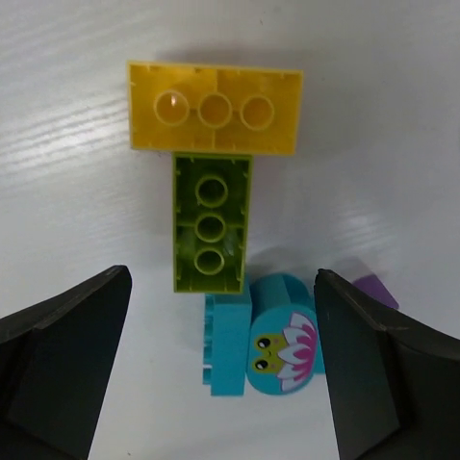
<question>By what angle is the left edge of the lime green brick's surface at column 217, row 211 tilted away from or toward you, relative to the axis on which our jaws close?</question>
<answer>2° toward</answer>
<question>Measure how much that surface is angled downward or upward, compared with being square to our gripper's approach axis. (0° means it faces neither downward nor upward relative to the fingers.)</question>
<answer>26° up</answer>
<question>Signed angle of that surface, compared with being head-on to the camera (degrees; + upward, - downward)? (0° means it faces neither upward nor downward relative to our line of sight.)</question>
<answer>-21</answer>
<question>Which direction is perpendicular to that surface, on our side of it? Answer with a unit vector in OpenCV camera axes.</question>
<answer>x=0.03, y=0.41, z=-0.91</answer>
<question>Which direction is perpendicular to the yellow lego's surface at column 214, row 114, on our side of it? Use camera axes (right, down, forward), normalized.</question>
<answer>x=0.06, y=0.36, z=-0.93</answer>
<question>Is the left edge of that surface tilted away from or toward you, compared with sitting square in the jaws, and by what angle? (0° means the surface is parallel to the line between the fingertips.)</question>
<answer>4° toward</answer>
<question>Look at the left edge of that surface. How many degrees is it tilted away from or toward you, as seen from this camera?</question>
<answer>1° toward</answer>
